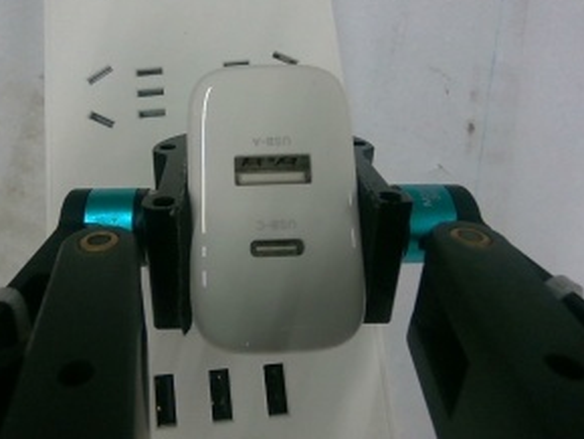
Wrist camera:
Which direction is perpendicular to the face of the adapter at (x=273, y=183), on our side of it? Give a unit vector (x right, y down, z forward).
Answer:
x=0.15, y=-0.17, z=-0.97
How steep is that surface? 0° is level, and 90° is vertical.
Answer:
2°
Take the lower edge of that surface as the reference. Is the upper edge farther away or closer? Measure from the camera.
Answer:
farther away
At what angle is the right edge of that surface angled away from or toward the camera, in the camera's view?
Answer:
6° away
